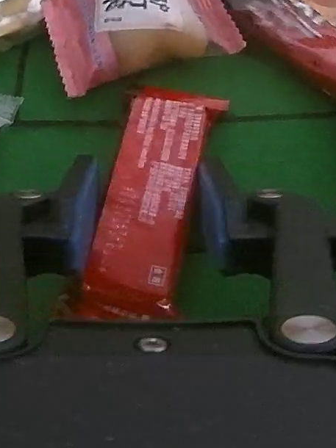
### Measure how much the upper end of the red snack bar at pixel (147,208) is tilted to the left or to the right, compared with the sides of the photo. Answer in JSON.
{"direction": "right", "degrees": 13}

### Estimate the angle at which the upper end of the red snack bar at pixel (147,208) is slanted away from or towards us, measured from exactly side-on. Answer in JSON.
{"direction": "away", "degrees": 36}

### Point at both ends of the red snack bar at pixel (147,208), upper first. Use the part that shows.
(174,88) and (119,326)

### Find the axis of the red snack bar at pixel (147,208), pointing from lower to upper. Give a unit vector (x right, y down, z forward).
x=0.16, y=-0.82, z=0.54

